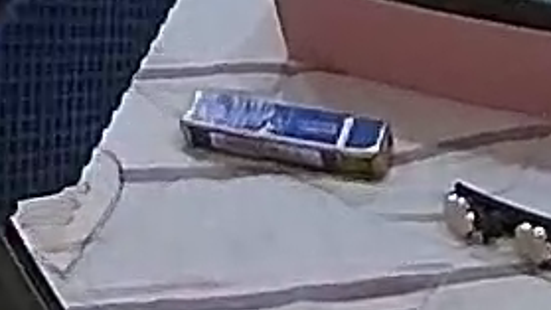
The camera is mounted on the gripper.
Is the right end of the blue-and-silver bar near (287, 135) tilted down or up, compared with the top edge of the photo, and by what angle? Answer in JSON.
{"direction": "down", "degrees": 10}
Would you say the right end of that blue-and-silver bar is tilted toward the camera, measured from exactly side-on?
Yep
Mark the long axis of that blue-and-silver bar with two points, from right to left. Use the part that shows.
(392, 151) and (183, 114)
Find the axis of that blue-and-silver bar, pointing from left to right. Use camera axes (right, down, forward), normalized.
x=0.92, y=0.12, z=-0.38
